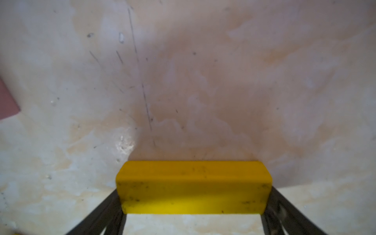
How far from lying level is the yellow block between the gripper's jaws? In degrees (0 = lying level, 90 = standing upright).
0 degrees
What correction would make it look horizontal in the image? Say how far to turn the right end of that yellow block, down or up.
Turn it 1 degree down
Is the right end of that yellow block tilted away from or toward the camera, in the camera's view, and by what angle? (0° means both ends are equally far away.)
2 degrees away
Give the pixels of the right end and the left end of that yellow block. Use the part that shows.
[274, 188] and [113, 189]
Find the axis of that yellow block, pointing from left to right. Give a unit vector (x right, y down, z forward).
[1.00, -0.01, -0.01]
